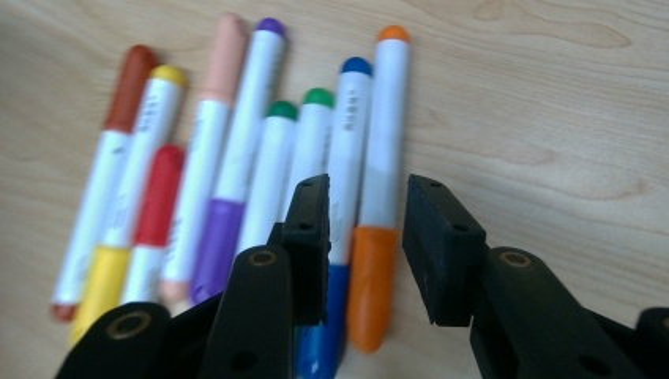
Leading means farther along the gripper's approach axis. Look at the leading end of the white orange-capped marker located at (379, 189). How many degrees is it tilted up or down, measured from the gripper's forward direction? Up by 62°.
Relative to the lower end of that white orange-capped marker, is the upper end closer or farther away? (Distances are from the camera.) Farther away.
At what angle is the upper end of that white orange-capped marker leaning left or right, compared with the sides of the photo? Right by 6°.
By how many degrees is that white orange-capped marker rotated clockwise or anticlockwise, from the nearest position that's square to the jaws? Clockwise by 8°.
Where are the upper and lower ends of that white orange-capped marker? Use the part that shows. (396, 26) and (362, 351)
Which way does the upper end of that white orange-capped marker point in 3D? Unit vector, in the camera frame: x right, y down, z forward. (0.12, -0.98, 0.17)
